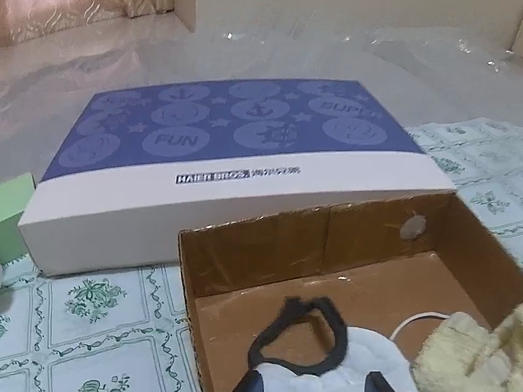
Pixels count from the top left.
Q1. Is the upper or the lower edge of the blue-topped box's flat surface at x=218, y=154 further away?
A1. upper

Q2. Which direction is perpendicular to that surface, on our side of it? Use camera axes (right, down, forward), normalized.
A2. (0.00, -0.82, -0.57)

